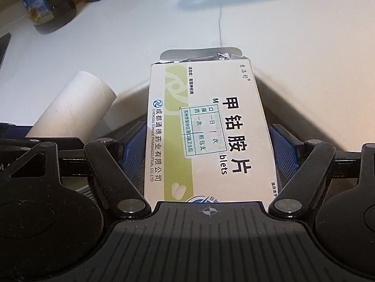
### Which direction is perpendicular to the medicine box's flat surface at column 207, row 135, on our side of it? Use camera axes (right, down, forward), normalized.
x=-0.07, y=-0.49, z=-0.87

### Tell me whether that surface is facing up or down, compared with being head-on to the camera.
up

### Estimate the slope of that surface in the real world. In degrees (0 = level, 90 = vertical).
12 deg

